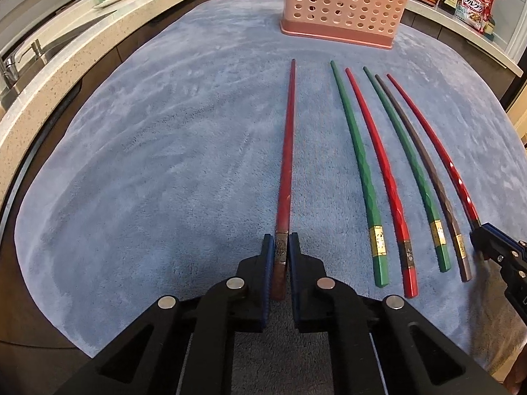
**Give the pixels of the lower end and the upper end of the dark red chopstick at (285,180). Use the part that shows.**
(276,300) and (293,59)

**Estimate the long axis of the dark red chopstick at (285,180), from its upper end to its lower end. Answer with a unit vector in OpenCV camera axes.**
(-0.11, 0.90, -0.43)

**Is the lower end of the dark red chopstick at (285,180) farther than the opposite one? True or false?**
false

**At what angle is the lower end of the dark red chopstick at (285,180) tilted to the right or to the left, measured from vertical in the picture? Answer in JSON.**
{"direction": "left", "degrees": 4}

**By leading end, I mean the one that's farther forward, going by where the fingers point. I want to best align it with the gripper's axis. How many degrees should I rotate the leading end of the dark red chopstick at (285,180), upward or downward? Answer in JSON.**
{"turn": "down", "degrees": 45}

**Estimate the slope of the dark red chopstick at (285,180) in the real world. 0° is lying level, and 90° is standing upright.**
0°

